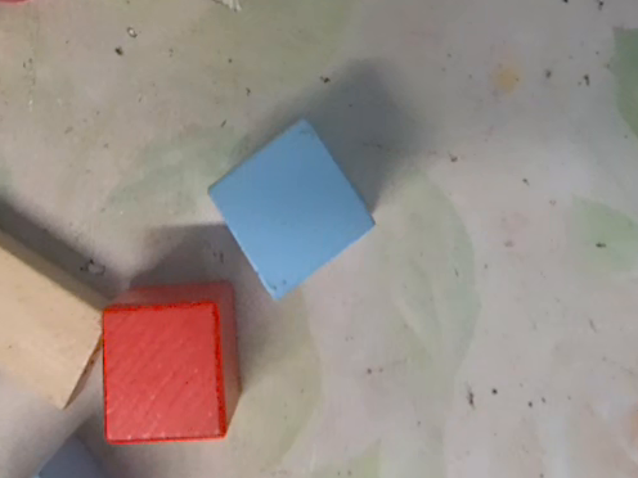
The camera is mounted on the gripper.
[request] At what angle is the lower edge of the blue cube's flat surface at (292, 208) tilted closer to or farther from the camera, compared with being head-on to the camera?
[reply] 5° farther
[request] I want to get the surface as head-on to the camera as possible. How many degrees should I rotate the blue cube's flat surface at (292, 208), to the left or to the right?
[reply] turn it 2° right
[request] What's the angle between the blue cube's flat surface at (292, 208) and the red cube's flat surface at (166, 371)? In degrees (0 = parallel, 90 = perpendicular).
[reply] 0°
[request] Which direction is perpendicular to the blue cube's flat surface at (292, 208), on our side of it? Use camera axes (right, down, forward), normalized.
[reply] x=0.00, y=0.12, z=-0.99
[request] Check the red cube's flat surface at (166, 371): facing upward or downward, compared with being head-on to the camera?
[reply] down
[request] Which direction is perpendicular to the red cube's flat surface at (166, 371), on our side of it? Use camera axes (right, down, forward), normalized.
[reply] x=0.00, y=0.12, z=-0.99
